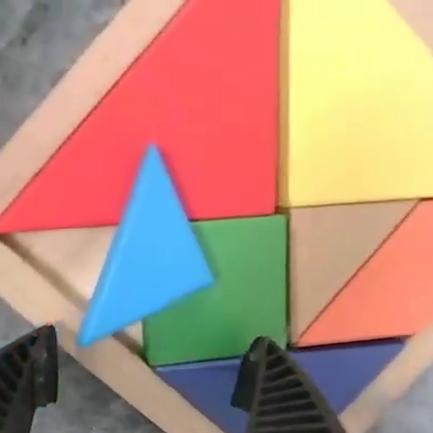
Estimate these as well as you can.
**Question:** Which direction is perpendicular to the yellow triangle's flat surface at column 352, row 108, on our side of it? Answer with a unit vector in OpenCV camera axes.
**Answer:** (0.31, 0.05, -0.95)

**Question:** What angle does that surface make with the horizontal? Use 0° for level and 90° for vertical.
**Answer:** 2 degrees

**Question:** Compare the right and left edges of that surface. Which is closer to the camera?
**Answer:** the left edge

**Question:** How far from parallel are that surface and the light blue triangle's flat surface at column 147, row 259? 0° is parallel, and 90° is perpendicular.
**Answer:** 2 degrees

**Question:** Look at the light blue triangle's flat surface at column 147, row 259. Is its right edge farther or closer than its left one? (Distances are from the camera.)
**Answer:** farther

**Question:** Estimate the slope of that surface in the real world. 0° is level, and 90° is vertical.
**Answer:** 2 degrees

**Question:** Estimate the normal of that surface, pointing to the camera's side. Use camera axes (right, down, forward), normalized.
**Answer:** (0.35, 0.04, -0.94)

